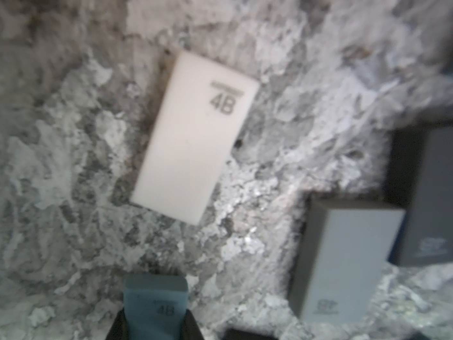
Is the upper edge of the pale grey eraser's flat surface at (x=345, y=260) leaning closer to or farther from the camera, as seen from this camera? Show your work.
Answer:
Normal (right, down, forward): x=0.30, y=0.22, z=-0.93
Result: closer
